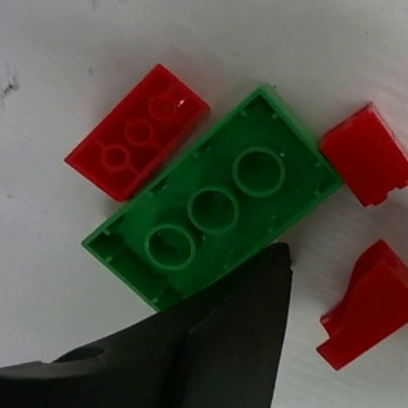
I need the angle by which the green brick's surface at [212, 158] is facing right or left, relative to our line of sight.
left by 16 deg
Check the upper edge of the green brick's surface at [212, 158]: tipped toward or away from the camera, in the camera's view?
toward
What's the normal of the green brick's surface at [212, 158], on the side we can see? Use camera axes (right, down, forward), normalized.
(-0.27, 0.33, -0.90)
